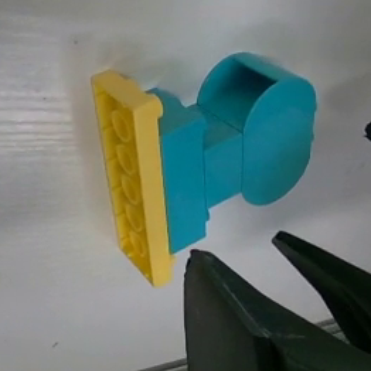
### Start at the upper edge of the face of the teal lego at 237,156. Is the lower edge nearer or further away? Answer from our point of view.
further away

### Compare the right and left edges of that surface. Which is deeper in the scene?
the right edge

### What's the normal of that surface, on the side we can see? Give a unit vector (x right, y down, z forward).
(0.57, 0.49, -0.66)

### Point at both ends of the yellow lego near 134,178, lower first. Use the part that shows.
149,287 and 119,68

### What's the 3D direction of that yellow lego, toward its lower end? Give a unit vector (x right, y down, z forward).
(0.06, 0.80, 0.60)

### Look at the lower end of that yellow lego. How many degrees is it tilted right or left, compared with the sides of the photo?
right by 8 degrees

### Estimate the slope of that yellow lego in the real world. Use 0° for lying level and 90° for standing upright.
2 degrees

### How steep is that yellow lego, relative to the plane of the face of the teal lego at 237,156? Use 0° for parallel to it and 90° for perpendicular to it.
2 degrees

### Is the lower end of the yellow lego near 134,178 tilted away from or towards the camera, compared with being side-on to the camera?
away from the camera

